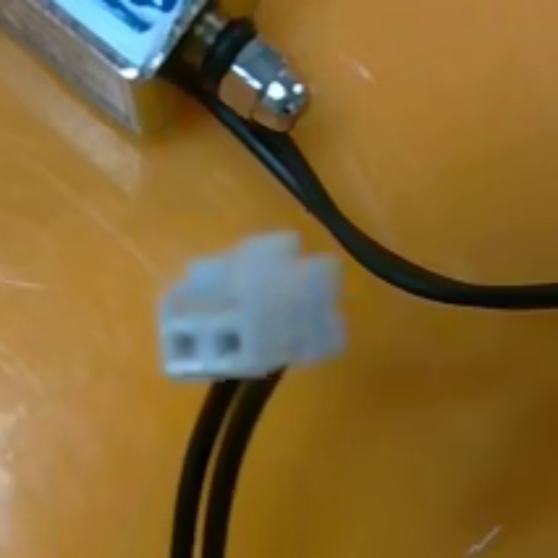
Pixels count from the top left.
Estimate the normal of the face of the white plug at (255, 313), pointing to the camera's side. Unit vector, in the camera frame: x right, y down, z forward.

[0.11, -0.19, -0.98]

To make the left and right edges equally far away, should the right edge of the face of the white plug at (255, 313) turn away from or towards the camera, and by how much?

turn it 5° towards the camera

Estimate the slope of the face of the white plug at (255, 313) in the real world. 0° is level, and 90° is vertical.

1°

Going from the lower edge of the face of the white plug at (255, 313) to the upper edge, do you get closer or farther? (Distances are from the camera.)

farther

